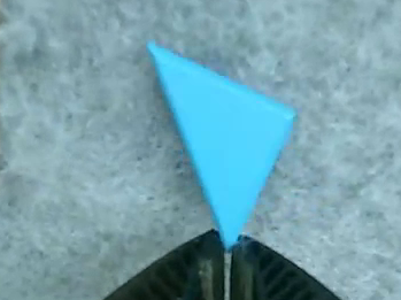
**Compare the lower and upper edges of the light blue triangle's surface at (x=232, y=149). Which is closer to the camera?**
Upper

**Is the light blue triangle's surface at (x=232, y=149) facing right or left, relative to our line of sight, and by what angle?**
Left by 4 degrees

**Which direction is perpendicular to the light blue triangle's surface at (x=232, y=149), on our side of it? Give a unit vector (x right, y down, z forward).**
[-0.12, 0.36, -0.93]

